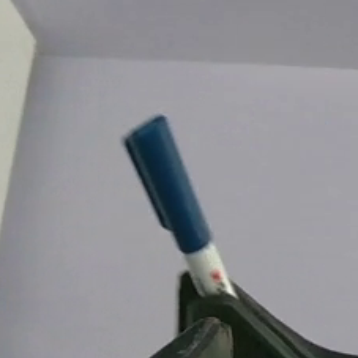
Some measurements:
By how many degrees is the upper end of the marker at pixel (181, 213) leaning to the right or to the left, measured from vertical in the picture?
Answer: Left by 25 degrees
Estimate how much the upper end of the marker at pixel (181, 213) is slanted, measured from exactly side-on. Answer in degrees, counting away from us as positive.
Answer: -27
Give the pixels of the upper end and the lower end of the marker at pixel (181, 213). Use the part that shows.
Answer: (139, 123) and (221, 300)
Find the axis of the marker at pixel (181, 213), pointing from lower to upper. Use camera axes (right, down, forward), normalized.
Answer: x=-0.36, y=-0.84, z=-0.41
